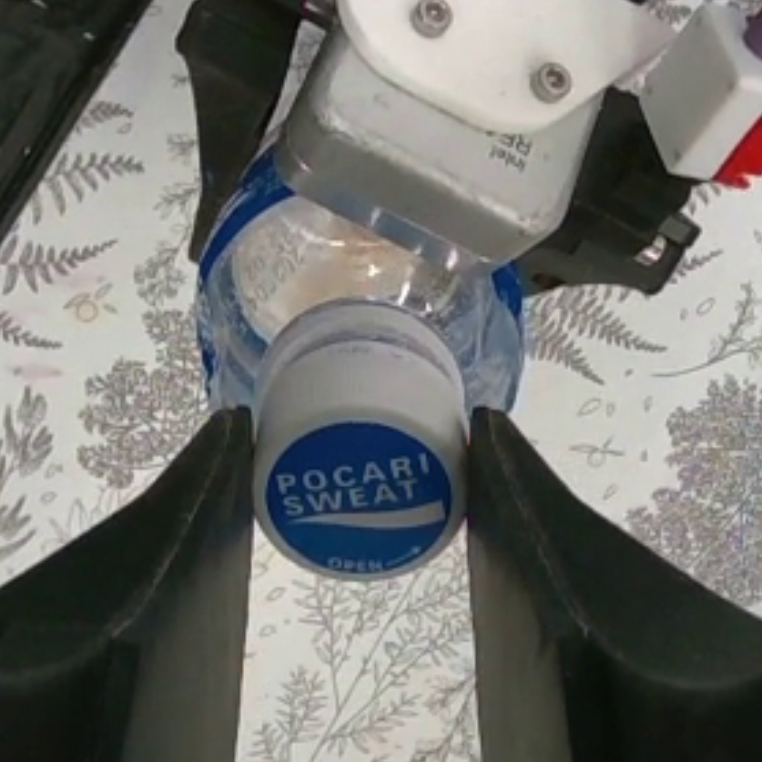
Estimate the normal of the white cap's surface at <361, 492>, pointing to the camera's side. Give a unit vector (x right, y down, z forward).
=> (0.00, 0.47, -0.88)
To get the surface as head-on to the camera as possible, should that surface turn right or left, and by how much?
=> turn it 1° right
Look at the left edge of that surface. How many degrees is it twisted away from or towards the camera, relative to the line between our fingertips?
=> 0°
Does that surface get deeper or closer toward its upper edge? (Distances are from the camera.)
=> closer
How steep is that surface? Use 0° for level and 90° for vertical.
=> 18°
